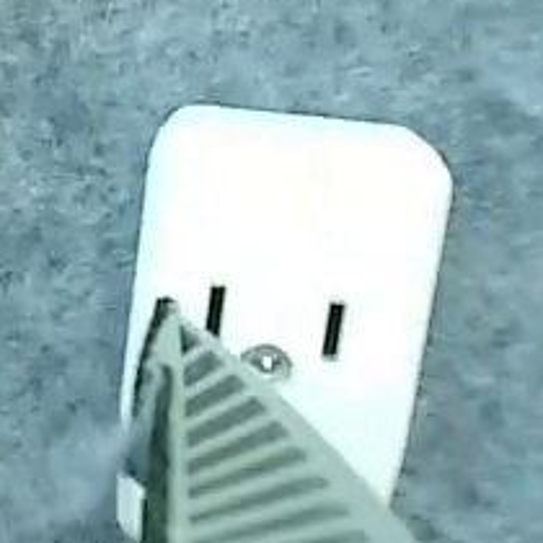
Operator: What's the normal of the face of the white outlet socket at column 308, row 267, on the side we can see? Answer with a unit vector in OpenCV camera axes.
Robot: (0.19, 0.24, -0.95)
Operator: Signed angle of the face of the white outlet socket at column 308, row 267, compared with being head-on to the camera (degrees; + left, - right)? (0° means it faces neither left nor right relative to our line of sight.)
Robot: -13
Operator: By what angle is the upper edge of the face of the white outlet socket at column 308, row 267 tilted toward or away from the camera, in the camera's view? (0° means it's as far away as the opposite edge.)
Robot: 14 degrees toward the camera
